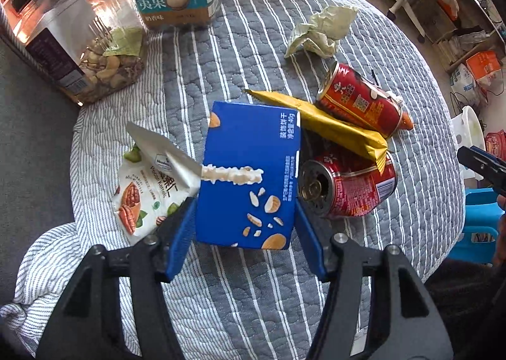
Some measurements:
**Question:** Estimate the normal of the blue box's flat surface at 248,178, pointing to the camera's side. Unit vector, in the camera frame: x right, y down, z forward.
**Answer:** [0.02, -0.04, -1.00]

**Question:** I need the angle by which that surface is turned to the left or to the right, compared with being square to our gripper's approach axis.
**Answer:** Left by 2 deg.

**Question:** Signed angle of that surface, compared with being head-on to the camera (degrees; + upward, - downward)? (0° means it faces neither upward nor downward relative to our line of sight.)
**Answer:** 3

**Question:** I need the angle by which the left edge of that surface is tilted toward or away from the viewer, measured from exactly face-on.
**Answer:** 0 deg.

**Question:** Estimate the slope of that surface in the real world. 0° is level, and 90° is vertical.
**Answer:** 7 deg.

